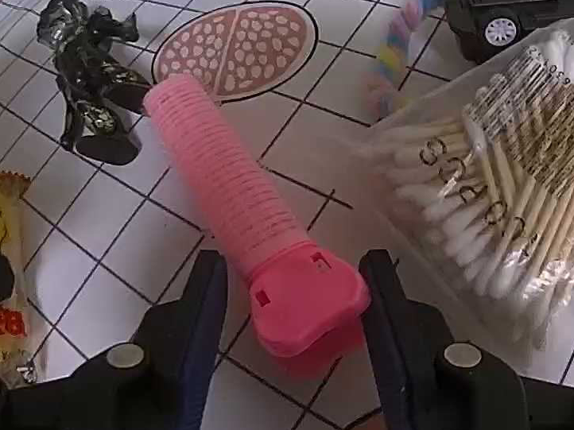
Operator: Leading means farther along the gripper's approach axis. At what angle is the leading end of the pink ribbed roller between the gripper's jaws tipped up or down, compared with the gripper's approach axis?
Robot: up by 26 degrees
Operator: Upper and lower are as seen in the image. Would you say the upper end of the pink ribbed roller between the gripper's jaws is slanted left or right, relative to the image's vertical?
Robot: left
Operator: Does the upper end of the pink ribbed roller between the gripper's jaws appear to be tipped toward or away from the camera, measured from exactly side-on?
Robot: away from the camera
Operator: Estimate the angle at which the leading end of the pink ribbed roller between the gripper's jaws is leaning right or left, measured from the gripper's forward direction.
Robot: left by 32 degrees
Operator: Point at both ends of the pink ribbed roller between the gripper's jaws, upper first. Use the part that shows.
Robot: 160,82 and 343,356
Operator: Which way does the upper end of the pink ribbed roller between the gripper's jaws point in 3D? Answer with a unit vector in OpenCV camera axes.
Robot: (-0.49, -0.66, 0.56)
